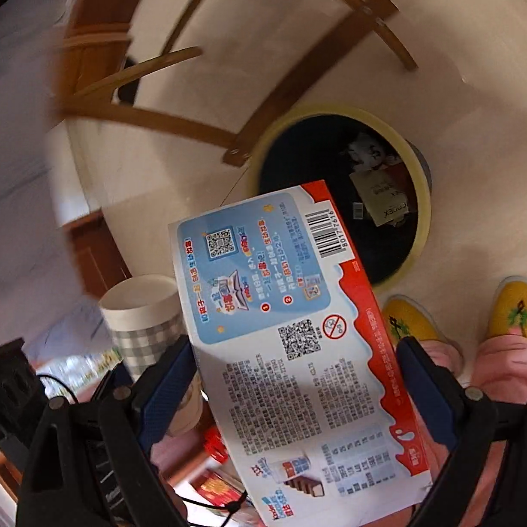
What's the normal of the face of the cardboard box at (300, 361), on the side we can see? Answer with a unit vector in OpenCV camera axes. [-0.10, -0.33, -0.94]
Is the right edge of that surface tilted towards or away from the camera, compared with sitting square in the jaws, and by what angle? away from the camera by 1°
